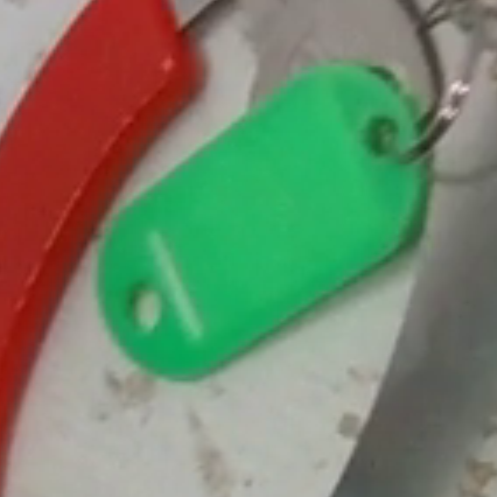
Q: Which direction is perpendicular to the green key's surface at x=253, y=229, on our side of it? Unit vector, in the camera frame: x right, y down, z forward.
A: [-0.56, 0.03, -0.83]
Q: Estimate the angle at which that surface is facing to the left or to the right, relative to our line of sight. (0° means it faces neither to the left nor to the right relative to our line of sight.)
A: 34° left
